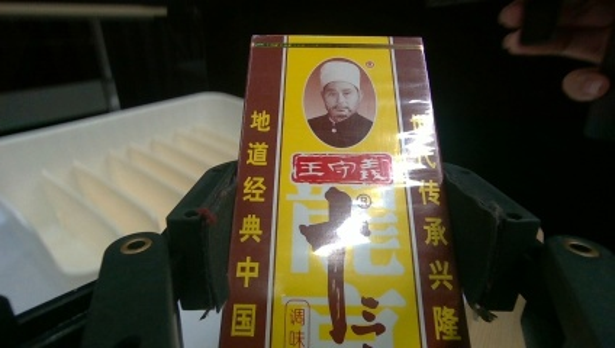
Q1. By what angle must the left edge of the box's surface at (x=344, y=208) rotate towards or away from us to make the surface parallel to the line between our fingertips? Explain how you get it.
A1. Normal (right, down, forward): x=-0.01, y=-0.40, z=-0.92
Line between the fingertips: x=1.00, y=0.00, z=0.00
Result: turn it 1° towards us

